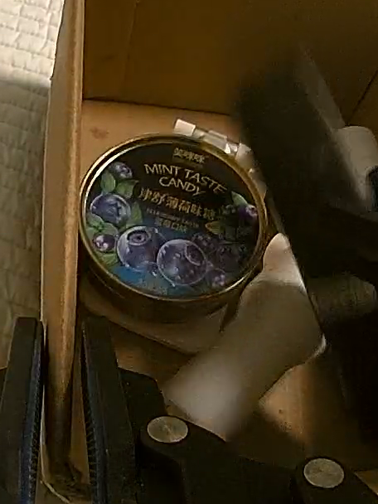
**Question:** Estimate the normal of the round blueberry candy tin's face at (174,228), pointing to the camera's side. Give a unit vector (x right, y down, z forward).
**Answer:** x=0.19, y=-0.44, z=-0.88

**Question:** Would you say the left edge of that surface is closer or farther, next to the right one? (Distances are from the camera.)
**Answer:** closer

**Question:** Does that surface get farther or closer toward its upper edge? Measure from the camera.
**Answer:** farther

